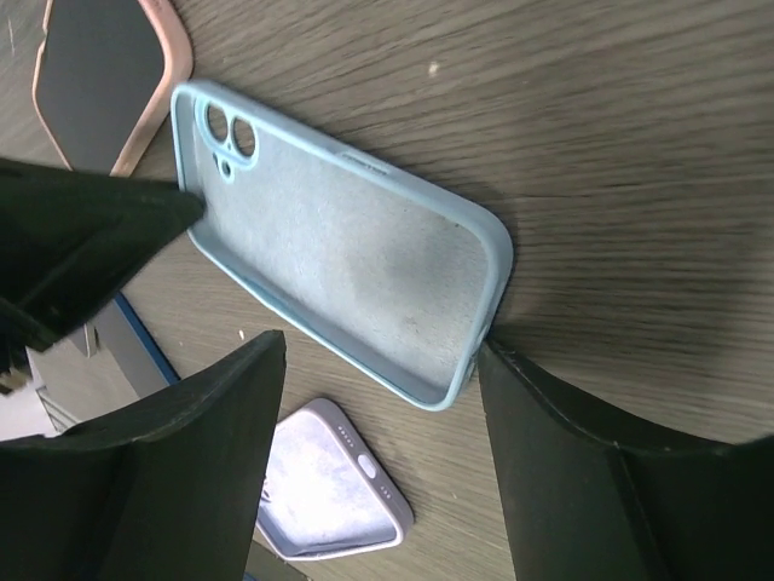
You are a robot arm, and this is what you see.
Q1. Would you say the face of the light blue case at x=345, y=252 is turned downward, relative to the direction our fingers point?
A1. No

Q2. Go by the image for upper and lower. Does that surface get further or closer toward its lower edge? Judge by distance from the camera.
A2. Further

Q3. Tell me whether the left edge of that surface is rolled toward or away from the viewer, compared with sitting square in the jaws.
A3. Away from the viewer

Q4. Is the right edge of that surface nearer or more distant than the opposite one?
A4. Nearer

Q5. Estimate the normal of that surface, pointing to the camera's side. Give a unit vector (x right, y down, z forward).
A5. (-0.62, 0.39, -0.68)

